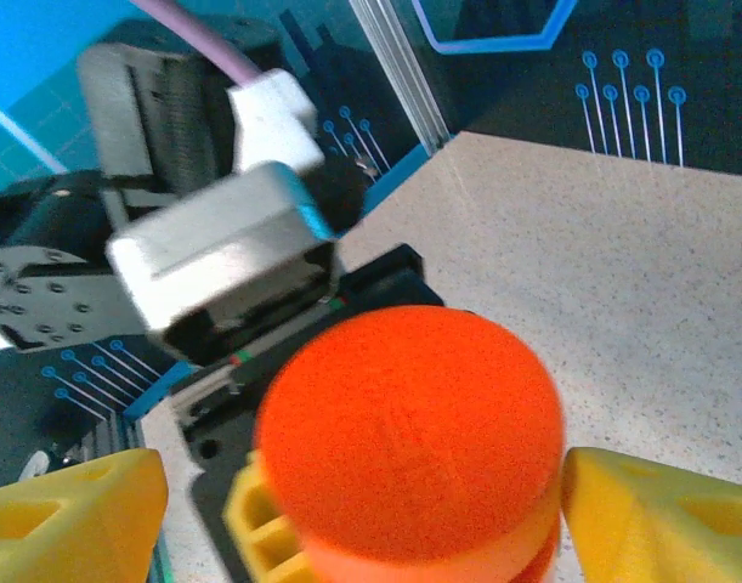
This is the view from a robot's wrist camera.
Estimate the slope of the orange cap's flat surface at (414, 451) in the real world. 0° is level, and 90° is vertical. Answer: 20°.
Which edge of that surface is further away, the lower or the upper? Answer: Upper.
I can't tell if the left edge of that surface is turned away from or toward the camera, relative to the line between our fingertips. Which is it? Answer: Away.
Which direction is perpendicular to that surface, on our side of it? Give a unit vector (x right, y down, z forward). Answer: [-0.13, -0.69, -0.71]
